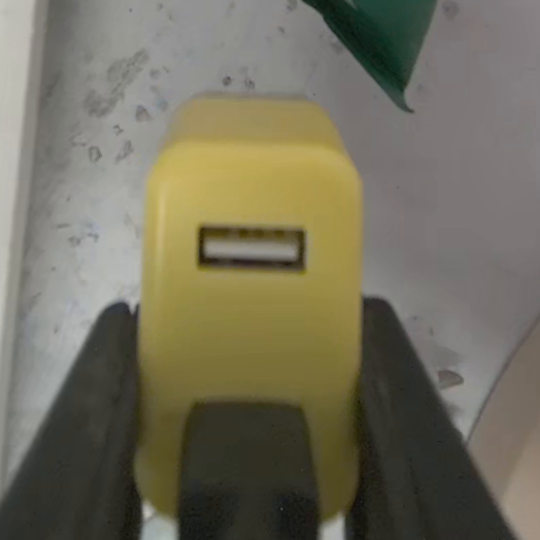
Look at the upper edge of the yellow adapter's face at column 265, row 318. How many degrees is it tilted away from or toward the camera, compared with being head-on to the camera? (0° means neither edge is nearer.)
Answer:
21 degrees toward the camera.
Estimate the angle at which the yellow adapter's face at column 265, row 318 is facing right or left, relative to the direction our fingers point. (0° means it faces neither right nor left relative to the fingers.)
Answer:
1 degree right.
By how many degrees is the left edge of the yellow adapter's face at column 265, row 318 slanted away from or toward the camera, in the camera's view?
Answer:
1 degree toward the camera.
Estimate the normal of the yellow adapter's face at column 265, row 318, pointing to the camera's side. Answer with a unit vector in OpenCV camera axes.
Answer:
(0.03, 0.30, -0.95)
